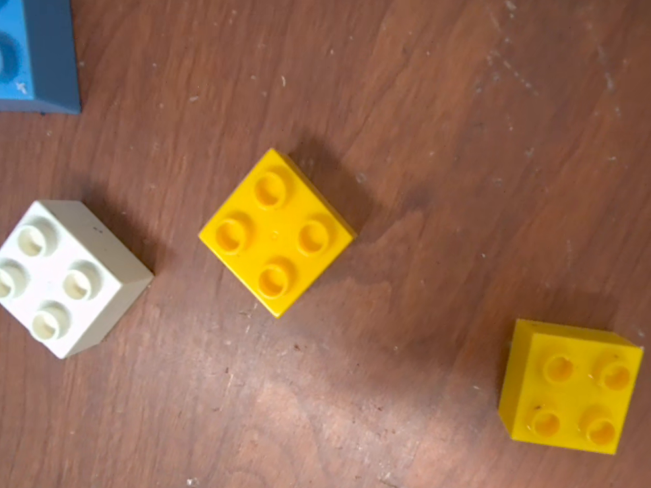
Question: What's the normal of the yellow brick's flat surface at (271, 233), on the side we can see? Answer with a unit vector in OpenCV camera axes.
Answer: x=-0.13, y=0.02, z=-0.99

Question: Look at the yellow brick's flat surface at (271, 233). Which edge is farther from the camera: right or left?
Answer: left

